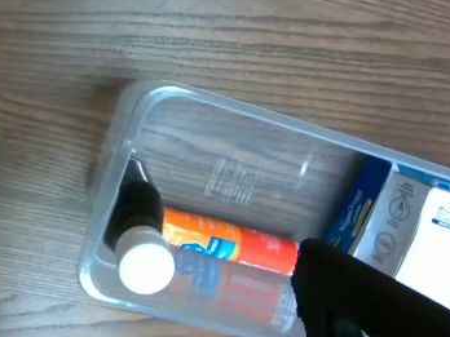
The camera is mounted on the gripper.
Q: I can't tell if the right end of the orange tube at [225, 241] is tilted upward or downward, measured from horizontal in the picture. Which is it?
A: Down.
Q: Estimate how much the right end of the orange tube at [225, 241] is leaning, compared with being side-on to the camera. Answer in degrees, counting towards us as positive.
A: -28
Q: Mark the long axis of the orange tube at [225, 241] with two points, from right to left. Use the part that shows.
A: [296, 260] and [161, 224]
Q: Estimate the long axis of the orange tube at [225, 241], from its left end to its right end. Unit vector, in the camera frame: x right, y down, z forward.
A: x=0.87, y=0.24, z=0.43
